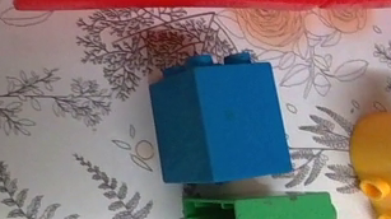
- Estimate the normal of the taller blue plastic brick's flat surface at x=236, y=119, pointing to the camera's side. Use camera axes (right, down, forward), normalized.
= x=0.53, y=-0.15, z=-0.84
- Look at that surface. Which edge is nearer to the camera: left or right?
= the left edge
